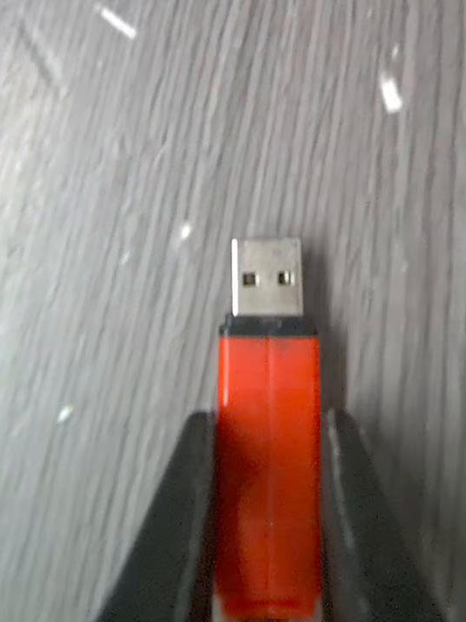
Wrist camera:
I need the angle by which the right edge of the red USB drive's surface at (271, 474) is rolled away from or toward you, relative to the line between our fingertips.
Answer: toward by 1°
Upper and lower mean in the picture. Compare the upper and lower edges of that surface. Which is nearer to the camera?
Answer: upper
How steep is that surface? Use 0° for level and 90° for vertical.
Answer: 2°
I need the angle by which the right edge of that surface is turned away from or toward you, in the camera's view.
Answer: toward by 2°
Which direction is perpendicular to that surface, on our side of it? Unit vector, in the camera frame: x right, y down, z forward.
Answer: (-0.09, 0.07, -0.99)
